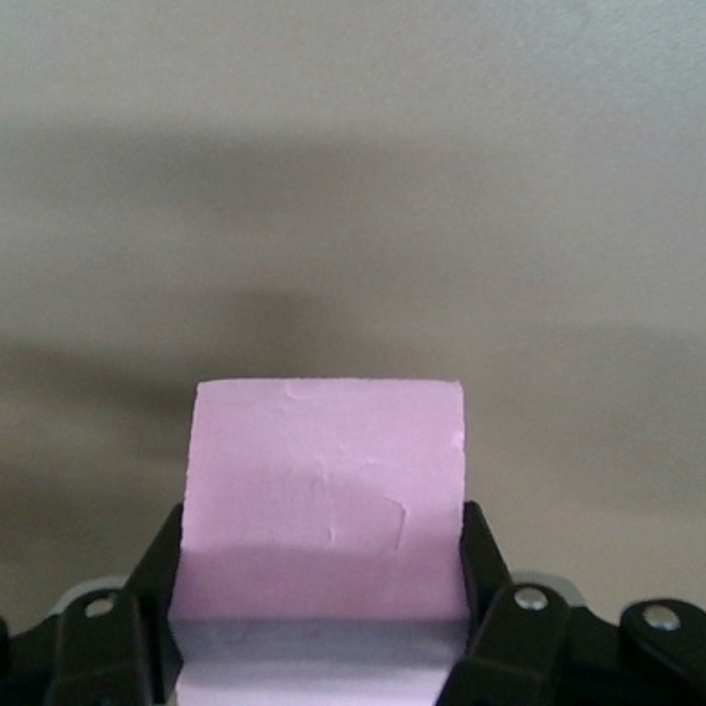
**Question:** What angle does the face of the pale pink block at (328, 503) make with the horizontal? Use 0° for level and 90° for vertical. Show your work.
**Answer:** Normal (right, down, forward): (-0.03, -0.44, -0.90)
Up: (-0.15, 0.39, -0.91)
Result: 50°.

